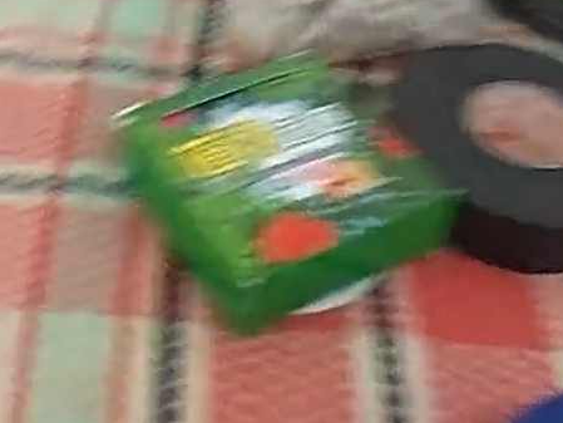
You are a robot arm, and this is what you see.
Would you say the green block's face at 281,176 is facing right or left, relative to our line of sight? right
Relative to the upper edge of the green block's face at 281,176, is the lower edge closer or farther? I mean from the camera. closer
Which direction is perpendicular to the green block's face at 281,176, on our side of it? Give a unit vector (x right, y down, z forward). (0.10, -0.70, -0.71)
